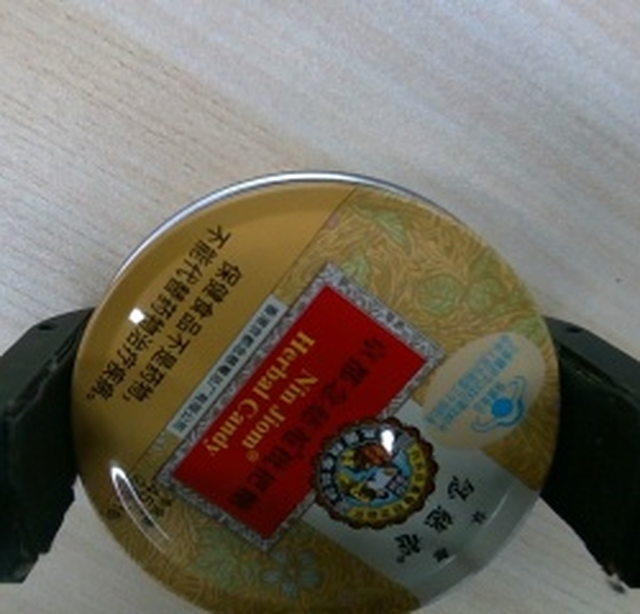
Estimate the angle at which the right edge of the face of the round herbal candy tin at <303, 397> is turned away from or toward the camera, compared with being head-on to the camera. away by 5 degrees
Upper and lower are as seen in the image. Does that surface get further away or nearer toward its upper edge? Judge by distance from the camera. nearer
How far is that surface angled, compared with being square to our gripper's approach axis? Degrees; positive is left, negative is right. 1
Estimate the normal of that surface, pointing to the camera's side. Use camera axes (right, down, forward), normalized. x=0.12, y=0.21, z=-0.97
